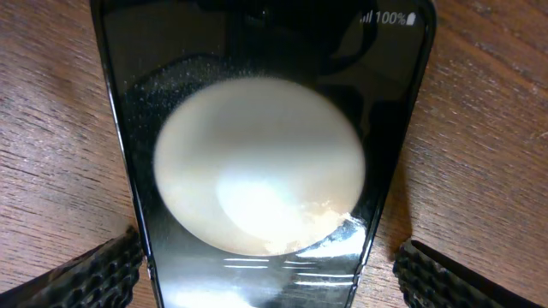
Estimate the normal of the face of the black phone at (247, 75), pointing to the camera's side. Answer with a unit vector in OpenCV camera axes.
(0.00, 0.40, -0.92)
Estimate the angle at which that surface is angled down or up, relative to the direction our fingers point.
up by 3 deg
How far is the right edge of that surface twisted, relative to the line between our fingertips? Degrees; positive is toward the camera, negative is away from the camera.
0
